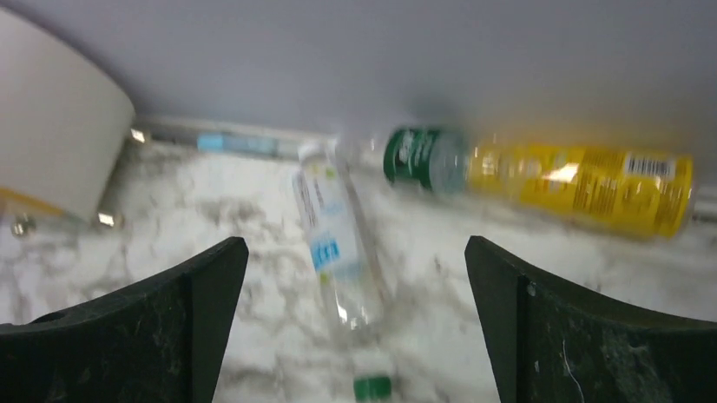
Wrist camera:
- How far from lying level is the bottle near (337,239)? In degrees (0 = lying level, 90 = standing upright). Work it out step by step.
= Ends: upper (311,142); lower (364,340)
Axis, lower to upper (right, down, forward): x=-0.27, y=-0.86, z=0.43
Up: x=-0.28, y=-0.35, z=-0.89
Result: 0 degrees
